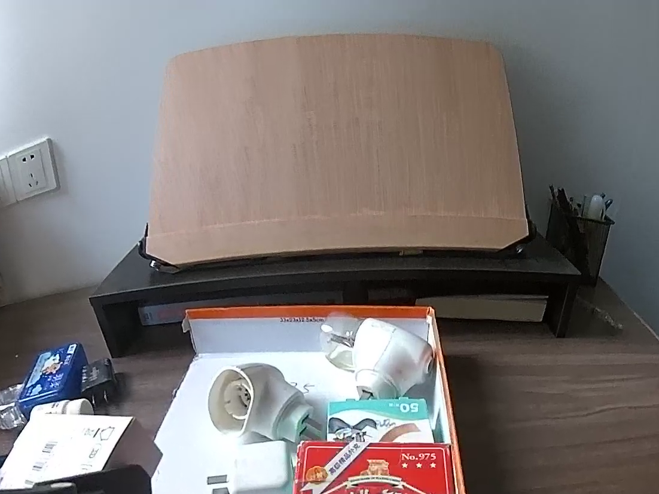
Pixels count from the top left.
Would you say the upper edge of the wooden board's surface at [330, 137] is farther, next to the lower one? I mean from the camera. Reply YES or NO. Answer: YES
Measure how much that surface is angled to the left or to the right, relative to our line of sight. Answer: To the left by 2°
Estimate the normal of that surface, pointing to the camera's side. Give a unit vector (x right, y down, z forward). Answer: [-0.04, -0.21, -0.98]
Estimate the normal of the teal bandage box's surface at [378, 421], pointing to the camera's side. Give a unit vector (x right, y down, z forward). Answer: [-0.04, -0.94, -0.35]
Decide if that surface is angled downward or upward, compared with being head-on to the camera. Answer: Upward
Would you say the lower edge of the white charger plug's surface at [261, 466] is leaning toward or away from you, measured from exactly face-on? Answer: Toward me
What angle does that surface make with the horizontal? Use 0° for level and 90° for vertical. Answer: 2°
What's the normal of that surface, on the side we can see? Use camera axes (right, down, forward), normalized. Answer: [-0.06, -0.92, -0.38]
